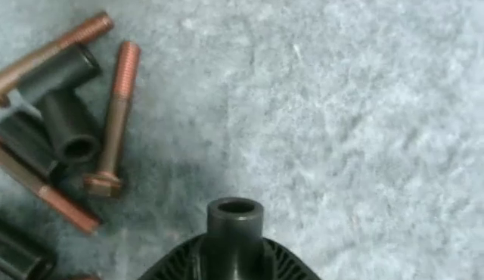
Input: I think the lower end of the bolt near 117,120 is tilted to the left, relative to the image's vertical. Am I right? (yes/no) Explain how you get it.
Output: Ends: lower 101,196; upper 133,42
Result: Yes.
